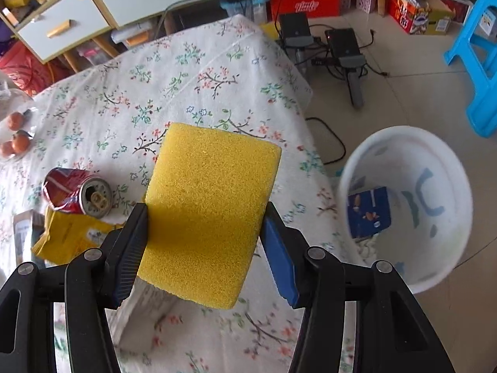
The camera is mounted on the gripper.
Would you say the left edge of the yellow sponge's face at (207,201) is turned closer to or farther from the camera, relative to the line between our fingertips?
farther
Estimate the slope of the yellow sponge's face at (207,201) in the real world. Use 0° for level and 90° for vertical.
8 deg
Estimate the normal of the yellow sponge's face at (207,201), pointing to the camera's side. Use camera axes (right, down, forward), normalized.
[-0.02, -0.21, -0.98]
